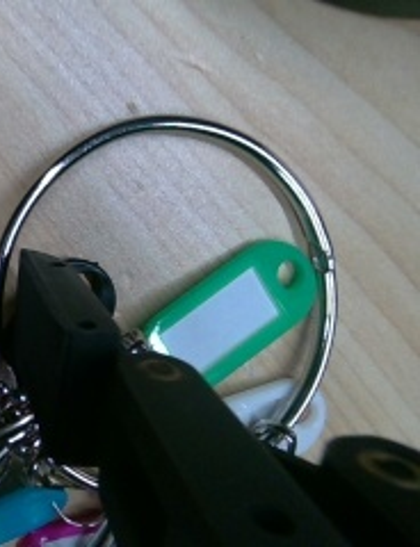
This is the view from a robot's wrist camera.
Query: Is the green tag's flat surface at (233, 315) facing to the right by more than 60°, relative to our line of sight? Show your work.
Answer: Normal (right, down, forward): [0.57, 0.07, -0.82]
Result: no
